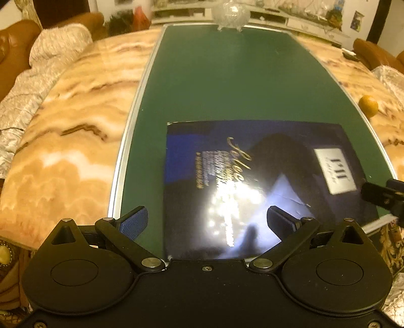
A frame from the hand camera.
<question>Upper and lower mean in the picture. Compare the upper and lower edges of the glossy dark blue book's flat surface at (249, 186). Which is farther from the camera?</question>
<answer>Upper.</answer>
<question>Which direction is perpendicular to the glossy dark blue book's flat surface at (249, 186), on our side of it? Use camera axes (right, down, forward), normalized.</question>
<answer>x=0.01, y=-0.53, z=-0.85</answer>
